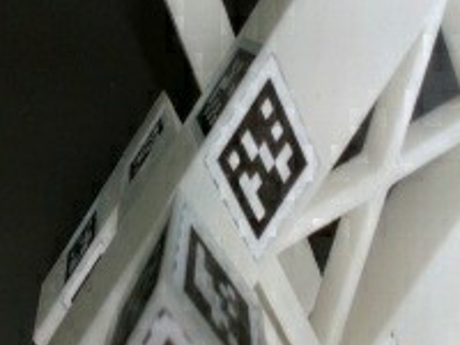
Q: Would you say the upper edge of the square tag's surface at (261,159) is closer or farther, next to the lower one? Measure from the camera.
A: Closer
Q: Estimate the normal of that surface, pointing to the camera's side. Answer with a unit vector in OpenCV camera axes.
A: (0.22, 0.26, -0.94)
